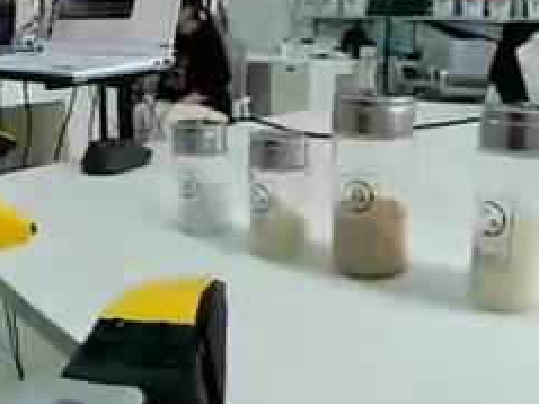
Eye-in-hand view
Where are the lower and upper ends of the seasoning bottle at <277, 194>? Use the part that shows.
<281, 258> and <276, 130>
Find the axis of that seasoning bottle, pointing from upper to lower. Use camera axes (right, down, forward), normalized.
(0.03, 0.96, 0.26)
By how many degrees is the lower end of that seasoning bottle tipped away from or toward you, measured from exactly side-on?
Away by 15 deg
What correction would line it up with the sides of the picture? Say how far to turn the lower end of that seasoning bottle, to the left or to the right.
Turn it left by 2 deg
